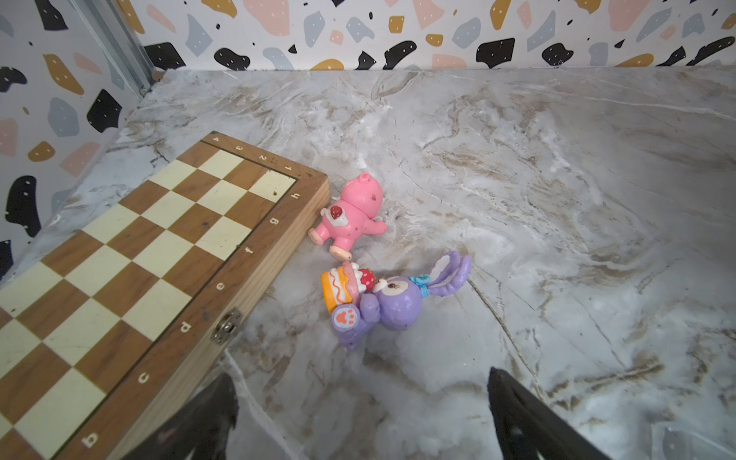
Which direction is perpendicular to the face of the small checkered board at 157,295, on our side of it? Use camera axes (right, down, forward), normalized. (0.04, -0.59, -0.81)
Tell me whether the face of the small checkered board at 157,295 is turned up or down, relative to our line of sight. up
